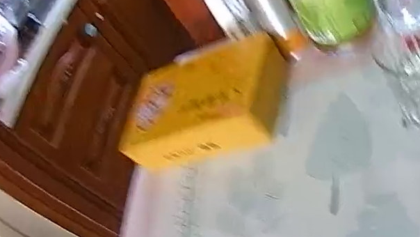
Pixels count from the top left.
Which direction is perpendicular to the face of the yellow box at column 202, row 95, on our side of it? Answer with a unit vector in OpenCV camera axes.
x=-0.58, y=-0.54, z=-0.61
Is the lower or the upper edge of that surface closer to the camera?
lower
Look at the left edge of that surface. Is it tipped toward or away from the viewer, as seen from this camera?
away
